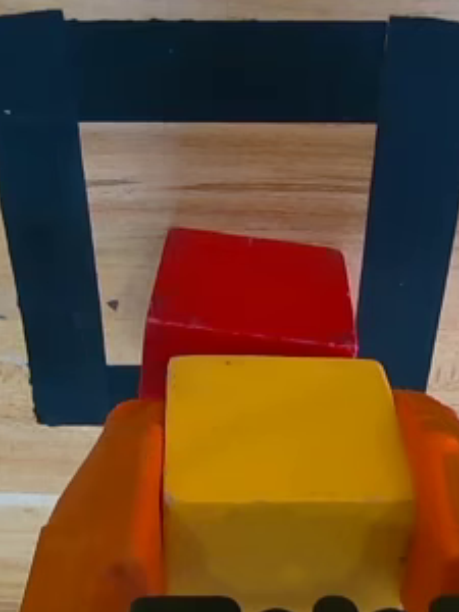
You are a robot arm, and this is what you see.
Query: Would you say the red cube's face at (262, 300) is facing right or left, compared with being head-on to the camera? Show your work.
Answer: Normal (right, down, forward): x=0.13, y=-0.86, z=-0.50
Result: right
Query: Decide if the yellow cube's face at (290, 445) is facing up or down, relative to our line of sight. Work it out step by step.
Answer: Normal (right, down, forward): x=0.03, y=-0.77, z=-0.63
Result: up
